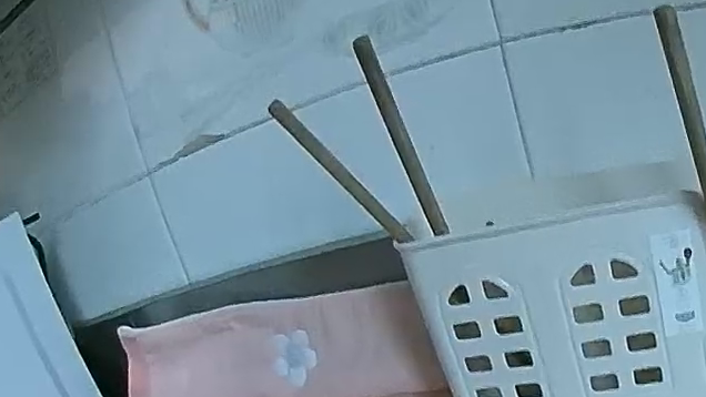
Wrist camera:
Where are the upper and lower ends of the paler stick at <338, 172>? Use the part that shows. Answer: <271, 102> and <407, 241>
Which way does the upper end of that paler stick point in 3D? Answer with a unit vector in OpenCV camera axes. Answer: (-0.68, -0.67, -0.28)
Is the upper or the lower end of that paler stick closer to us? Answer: the upper end
